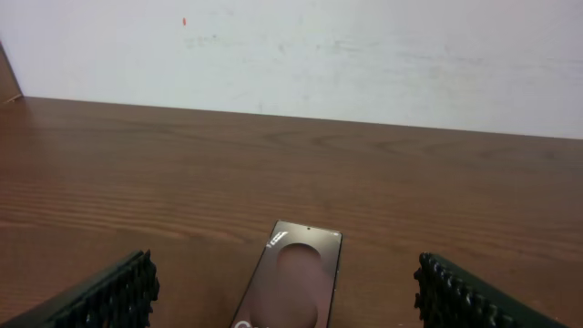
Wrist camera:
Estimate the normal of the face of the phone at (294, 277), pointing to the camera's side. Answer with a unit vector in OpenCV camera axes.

x=0.05, y=-0.81, z=-0.59

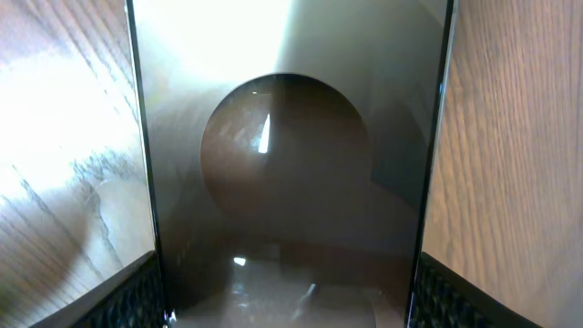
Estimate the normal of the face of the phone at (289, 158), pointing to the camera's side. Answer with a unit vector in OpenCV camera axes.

x=-0.02, y=0.26, z=-0.97

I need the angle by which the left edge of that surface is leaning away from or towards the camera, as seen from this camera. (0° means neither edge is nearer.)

1 degree away.

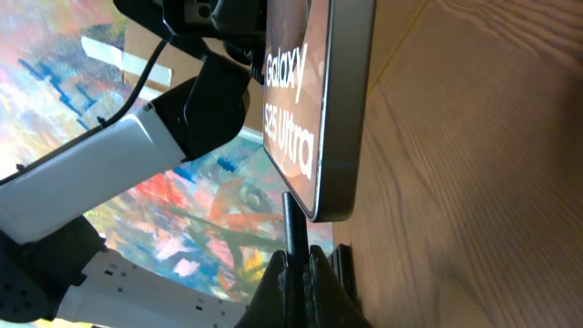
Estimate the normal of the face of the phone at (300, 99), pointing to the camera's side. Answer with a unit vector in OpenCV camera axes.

x=-0.97, y=0.02, z=-0.24

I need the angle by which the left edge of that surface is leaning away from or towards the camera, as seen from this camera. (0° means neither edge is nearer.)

75 degrees away.

